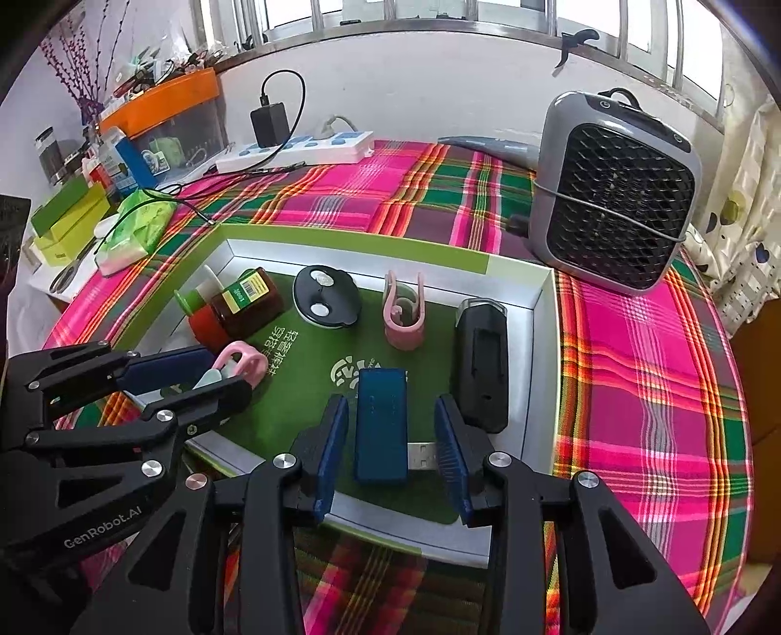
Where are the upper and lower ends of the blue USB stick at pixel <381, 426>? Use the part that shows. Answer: <380, 367> and <383, 485>
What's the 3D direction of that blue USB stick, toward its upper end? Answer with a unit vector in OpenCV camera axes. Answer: (-0.04, -0.79, 0.61)
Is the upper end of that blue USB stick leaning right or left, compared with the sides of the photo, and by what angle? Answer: Left by 2°
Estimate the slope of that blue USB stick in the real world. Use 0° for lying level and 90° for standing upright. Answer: 3°
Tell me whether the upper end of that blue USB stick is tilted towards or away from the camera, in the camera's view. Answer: Away
